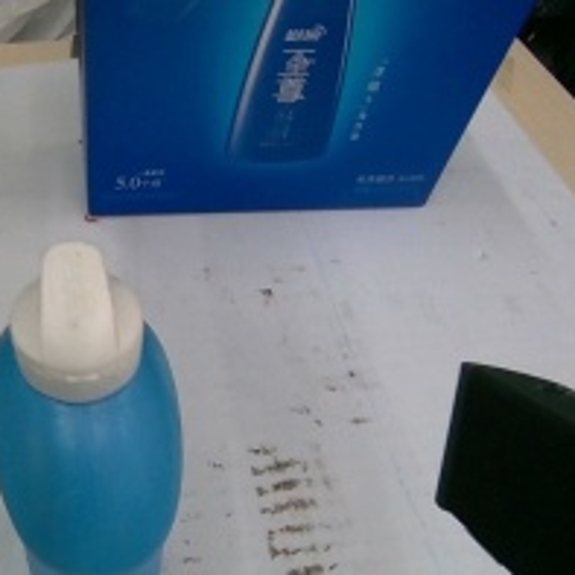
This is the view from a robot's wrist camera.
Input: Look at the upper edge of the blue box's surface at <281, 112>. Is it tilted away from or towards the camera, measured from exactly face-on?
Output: Towards.
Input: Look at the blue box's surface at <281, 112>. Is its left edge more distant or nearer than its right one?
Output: Nearer.
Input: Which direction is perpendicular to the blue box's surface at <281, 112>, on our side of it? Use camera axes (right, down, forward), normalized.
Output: x=0.21, y=0.73, z=-0.65
